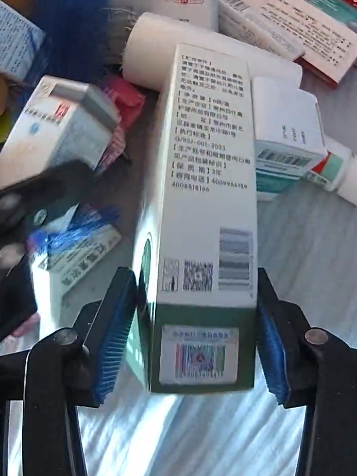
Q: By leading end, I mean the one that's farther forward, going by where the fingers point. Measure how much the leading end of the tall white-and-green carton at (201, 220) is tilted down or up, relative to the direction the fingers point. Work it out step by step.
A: Ends: upper (208, 44); lower (193, 395)
Axis, lower to upper (right, down, forward): (0.07, -0.96, 0.27)
Fingers: (0.04, -0.39, 0.92)
Result: 51° up
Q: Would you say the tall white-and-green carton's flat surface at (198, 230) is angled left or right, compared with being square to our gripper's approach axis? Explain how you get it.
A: Normal (right, down, forward): (0.20, -0.24, -0.95)
Fingers: (0.04, -0.39, 0.92)
Result: right
